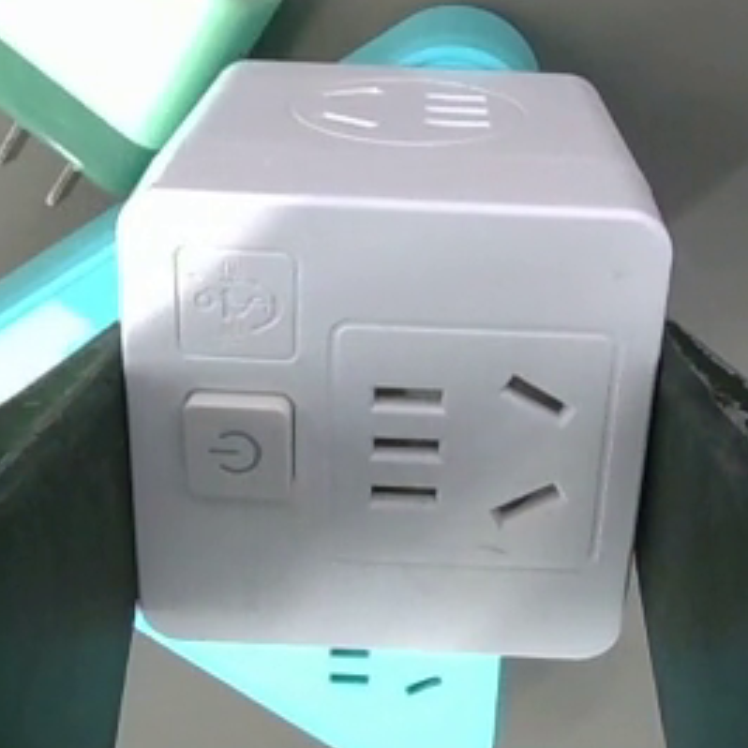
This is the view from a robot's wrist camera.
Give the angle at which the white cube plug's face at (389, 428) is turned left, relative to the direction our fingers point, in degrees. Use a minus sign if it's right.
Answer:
1
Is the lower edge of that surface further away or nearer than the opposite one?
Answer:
further away
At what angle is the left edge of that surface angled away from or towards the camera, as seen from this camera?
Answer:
2° away
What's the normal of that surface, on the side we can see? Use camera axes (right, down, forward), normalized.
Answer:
x=-0.04, y=0.45, z=-0.89
